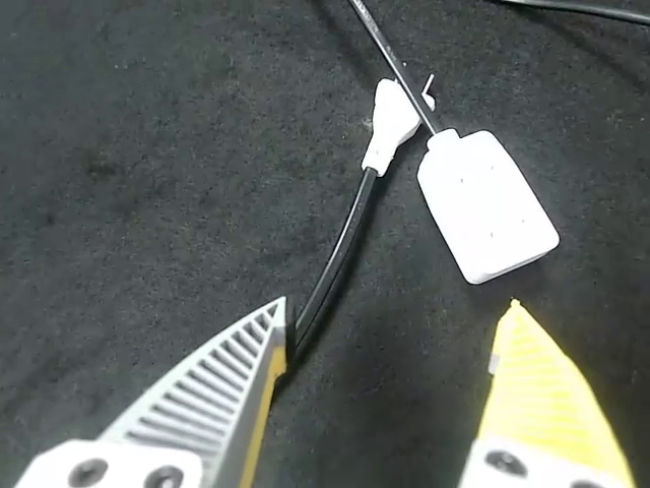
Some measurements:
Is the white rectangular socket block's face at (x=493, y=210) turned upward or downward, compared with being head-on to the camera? Upward.
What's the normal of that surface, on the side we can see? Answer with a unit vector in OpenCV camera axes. (-0.04, -0.33, -0.94)
